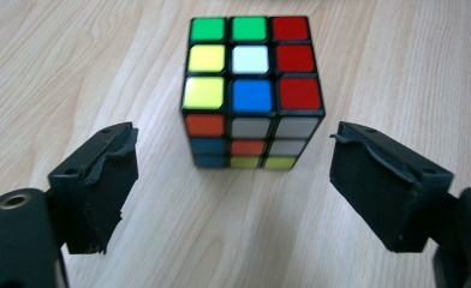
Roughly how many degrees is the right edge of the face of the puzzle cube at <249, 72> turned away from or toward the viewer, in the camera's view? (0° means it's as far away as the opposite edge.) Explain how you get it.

Normal (right, down, forward): (0.02, -0.39, -0.92)
Result: 4 degrees away

